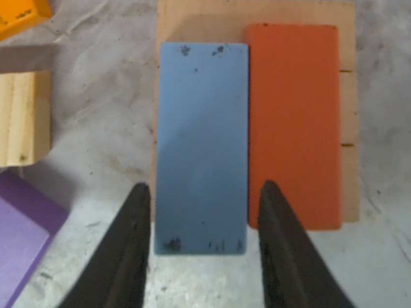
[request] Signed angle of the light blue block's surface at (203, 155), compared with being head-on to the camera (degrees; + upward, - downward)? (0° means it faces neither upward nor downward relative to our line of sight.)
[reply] -15
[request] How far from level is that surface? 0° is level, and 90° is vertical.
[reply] 1 degree.
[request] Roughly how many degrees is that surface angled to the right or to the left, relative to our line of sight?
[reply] 2 degrees to the right.
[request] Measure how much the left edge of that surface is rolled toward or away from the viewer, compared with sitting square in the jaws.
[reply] 2 degrees toward the viewer.
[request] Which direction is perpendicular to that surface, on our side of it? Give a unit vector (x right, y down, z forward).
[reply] x=0.04, y=0.26, z=-0.97
